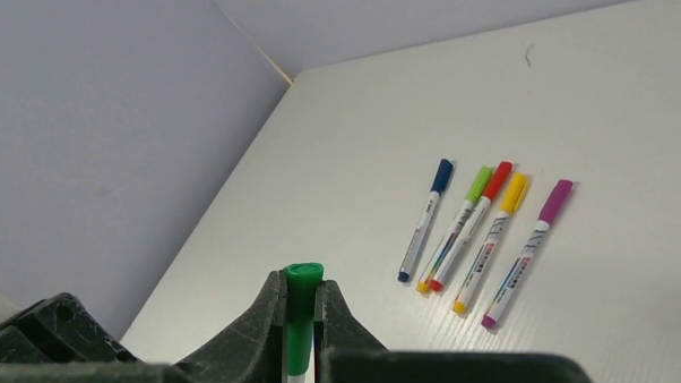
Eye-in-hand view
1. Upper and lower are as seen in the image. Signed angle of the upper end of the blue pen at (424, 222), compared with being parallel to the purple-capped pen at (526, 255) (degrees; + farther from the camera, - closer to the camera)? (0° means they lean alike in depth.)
6
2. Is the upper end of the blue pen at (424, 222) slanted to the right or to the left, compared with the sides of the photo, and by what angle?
to the right by 21°
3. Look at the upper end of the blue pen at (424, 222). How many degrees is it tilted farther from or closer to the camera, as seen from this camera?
farther from the camera by 24°
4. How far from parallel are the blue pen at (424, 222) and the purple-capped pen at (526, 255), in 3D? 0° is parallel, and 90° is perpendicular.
11°
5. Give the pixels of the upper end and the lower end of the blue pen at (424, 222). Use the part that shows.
(448, 160) and (401, 281)
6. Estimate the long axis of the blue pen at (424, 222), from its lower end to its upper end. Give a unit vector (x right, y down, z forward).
[0.39, -0.83, 0.40]
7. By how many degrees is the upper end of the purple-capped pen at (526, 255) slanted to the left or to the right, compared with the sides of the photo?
to the right by 29°
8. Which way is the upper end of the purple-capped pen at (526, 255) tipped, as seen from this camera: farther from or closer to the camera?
farther from the camera
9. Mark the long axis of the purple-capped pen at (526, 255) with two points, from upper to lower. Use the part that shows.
(567, 180) and (486, 327)
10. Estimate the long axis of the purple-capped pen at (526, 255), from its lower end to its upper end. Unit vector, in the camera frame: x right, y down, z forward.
[0.54, -0.80, 0.27]
